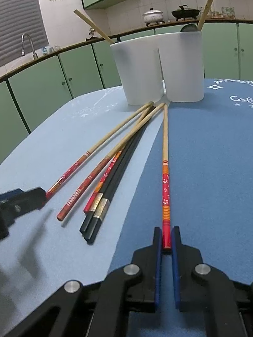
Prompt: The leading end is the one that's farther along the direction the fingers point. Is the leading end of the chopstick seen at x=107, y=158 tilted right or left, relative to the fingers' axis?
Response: right

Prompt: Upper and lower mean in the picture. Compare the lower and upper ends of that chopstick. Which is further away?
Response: the upper end

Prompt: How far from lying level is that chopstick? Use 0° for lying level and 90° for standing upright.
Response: 1 degree

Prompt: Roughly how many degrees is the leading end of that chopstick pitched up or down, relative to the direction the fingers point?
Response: 33 degrees up

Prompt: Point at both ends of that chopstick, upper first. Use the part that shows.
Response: x=163, y=102 and x=57, y=219

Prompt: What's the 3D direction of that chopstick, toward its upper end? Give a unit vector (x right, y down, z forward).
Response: x=0.49, y=-0.63, z=0.60

